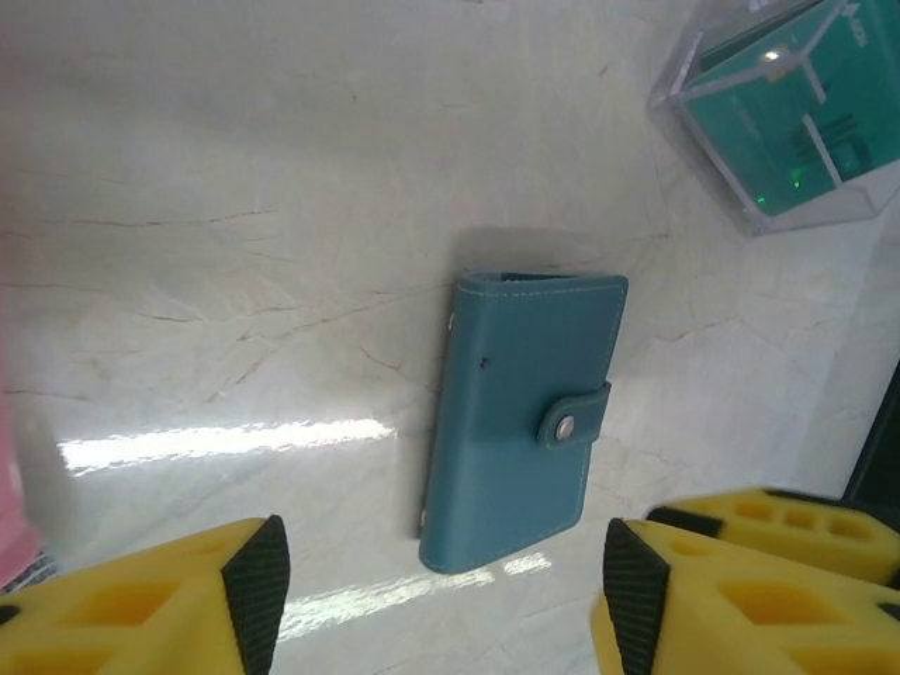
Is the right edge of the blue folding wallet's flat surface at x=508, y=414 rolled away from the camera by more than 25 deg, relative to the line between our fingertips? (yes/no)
yes
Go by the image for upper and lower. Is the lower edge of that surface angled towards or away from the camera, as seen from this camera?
away
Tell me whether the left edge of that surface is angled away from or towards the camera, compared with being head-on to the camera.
towards
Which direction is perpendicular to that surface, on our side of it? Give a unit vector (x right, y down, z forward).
[0.57, 0.31, -0.76]
